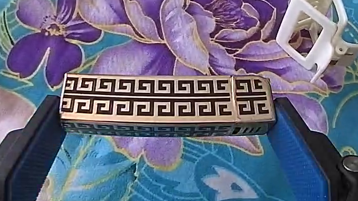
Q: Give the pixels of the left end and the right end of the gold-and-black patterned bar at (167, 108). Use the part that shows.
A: (58, 105) and (276, 102)
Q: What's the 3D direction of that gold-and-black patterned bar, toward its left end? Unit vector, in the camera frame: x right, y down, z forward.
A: [-1.00, 0.02, -0.06]
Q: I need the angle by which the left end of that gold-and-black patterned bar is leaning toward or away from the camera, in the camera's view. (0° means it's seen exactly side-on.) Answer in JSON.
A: {"direction": "toward", "degrees": 1}
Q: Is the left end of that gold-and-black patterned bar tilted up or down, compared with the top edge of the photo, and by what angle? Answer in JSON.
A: {"direction": "down", "degrees": 1}
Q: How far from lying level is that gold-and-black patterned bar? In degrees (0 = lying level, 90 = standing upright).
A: 1°
